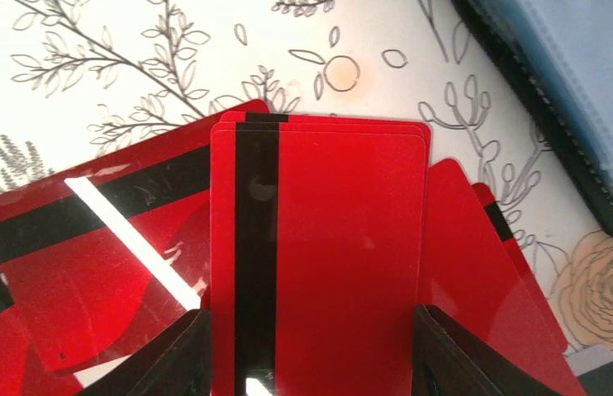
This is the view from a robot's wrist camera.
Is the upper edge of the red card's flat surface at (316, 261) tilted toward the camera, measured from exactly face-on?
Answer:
yes
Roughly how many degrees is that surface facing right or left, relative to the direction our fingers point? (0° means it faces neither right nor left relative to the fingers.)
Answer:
2° right
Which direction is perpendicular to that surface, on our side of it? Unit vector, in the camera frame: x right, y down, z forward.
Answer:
[-0.01, 0.11, -0.99]
